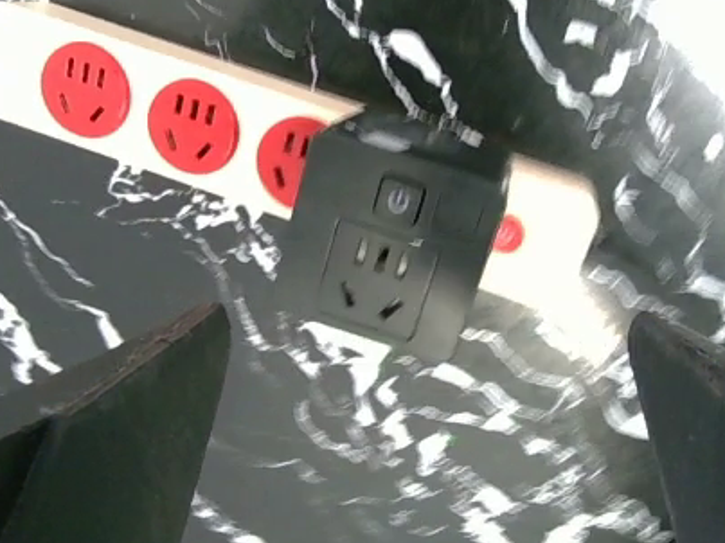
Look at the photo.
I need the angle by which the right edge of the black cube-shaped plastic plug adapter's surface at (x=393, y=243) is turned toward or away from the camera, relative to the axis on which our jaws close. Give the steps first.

Normal (right, down, forward): [-0.22, 0.31, -0.93]
Line between the fingertips: [0.99, 0.02, -0.10]
Result: 7° toward the camera

